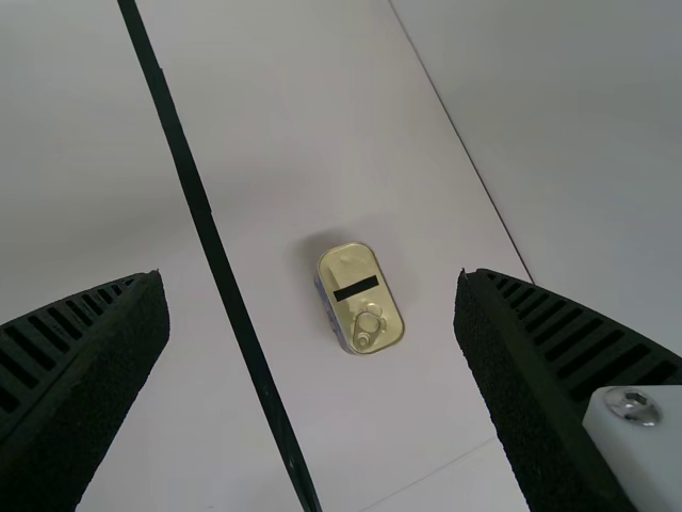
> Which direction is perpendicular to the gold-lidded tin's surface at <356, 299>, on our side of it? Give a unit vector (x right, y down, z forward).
(0.15, -0.26, -0.95)
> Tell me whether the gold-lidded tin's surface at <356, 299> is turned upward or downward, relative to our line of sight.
Upward.
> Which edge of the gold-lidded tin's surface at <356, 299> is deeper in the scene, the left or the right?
The right edge.
